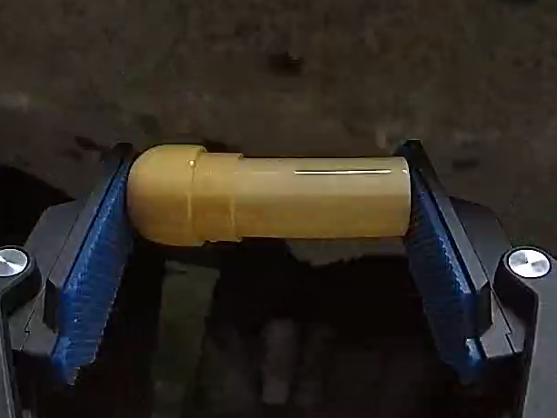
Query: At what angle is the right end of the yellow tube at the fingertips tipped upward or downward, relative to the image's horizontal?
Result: 3° downward.
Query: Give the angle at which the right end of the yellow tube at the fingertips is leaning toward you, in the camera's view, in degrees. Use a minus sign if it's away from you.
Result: 1
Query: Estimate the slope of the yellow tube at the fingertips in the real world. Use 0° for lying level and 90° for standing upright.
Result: 4°.
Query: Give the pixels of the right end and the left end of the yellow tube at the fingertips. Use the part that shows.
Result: (x=410, y=201) and (x=127, y=188)
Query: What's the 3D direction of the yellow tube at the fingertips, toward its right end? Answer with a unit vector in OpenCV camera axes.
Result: (1.00, 0.04, 0.01)
